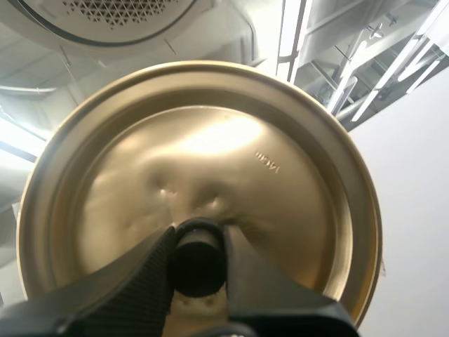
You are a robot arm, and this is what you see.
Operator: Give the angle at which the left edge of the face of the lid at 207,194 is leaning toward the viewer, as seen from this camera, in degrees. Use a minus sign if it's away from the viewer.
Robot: -5
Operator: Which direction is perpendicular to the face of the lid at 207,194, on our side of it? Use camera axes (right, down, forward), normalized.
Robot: x=-0.02, y=0.01, z=-1.00
